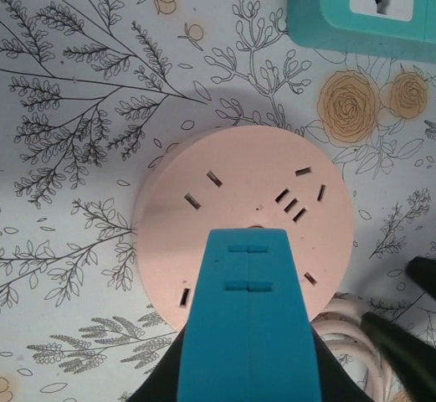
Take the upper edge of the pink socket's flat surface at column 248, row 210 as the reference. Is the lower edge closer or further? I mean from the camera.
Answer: Further.
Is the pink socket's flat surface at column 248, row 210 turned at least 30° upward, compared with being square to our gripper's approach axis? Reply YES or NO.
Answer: NO
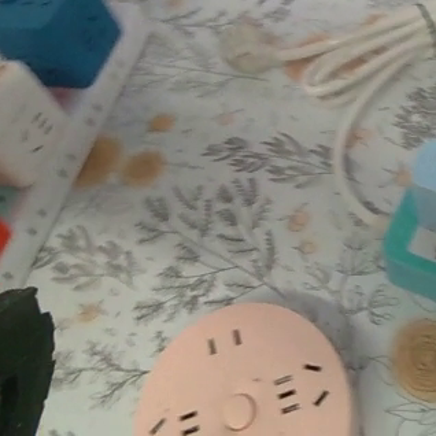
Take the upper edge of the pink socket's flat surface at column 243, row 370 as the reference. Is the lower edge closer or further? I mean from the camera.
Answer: Closer.
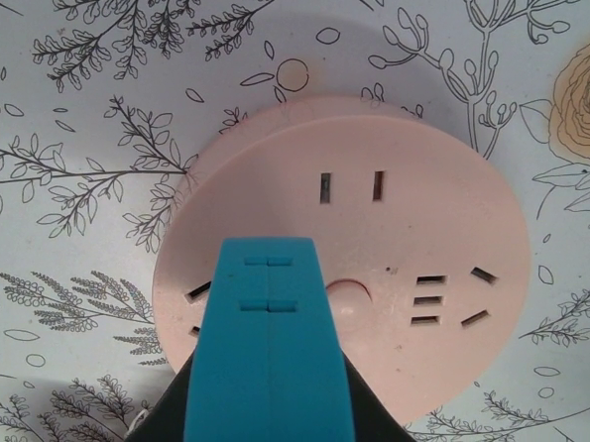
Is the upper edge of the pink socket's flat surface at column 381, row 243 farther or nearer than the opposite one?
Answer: Nearer.
